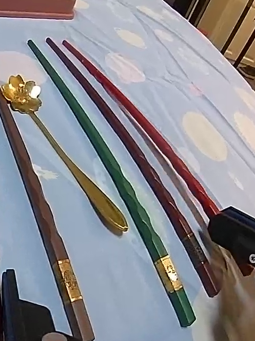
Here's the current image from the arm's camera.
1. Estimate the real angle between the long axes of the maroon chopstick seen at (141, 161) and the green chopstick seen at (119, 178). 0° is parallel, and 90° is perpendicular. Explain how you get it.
Ends: upper (47, 39); lower (215, 295)
Axis, lower to upper (right, down, forward): [-0.51, -0.79, 0.35]
Other ends: upper (28, 40); lower (189, 326)
Other axis, lower to upper: [-0.48, -0.79, 0.39]
Result: 3°.
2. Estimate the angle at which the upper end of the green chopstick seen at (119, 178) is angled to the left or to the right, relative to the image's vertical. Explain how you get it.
Ends: upper (28, 40); lower (189, 326)
Result: Left by 29°.
